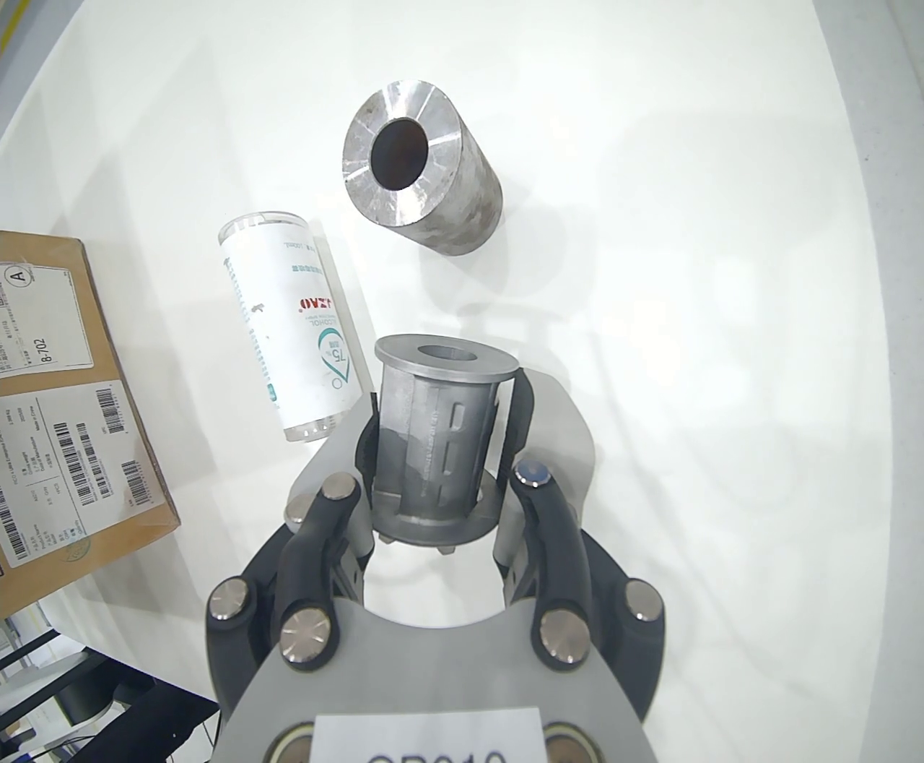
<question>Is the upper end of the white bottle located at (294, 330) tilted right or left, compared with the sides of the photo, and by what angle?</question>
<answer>20 degrees left</answer>
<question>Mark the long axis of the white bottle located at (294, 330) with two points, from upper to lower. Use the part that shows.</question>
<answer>(252, 213) and (333, 433)</answer>
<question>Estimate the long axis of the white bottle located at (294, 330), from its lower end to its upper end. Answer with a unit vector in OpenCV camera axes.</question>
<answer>x=-0.30, y=-0.94, z=-0.15</answer>
